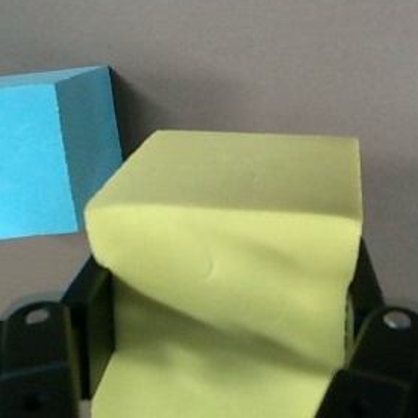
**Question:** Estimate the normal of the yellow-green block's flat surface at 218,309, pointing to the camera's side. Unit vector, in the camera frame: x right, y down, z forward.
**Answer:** x=-0.17, y=0.40, z=-0.90

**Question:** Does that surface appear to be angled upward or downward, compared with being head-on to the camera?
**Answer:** Down

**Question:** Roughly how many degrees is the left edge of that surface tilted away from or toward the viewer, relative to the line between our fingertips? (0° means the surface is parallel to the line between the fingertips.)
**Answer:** Away by 4°

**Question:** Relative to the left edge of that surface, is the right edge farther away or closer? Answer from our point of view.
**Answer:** Closer

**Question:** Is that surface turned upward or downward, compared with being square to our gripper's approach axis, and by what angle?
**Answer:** Down by 5°

